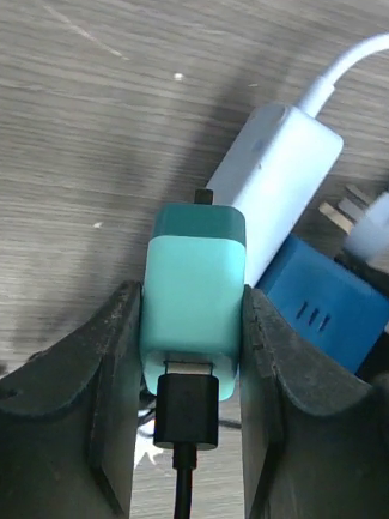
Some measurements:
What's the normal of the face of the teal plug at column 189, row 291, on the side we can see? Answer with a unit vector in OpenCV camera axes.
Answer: [-0.02, -0.39, -0.92]
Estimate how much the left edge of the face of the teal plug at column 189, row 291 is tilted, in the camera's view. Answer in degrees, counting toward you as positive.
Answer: -2
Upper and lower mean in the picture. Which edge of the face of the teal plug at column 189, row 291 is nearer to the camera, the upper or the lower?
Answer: lower
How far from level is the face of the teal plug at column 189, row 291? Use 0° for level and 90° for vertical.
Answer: 48°
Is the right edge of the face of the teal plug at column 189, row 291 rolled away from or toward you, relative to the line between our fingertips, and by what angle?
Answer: toward by 1°
